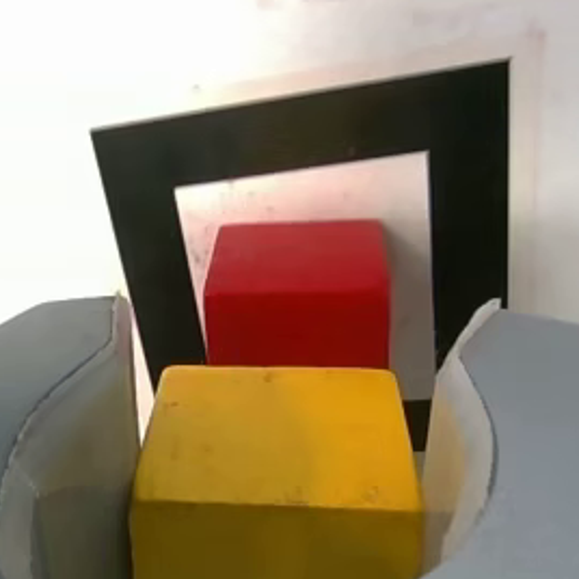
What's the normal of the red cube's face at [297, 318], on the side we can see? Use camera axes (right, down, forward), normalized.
(-0.04, 0.36, -0.93)
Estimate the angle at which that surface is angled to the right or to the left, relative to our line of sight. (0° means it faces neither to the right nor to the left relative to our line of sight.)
Left by 2°.
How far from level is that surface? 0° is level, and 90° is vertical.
5°.
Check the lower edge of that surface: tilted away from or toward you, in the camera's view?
Away.
